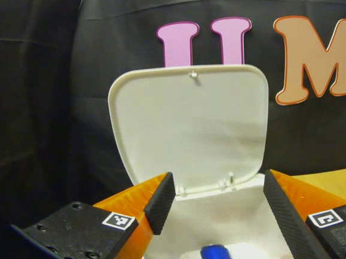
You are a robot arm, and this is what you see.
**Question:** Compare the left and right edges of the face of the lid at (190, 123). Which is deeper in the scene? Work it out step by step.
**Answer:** Normal (right, down, forward): (0.12, 0.40, -0.91)
Result: Right.

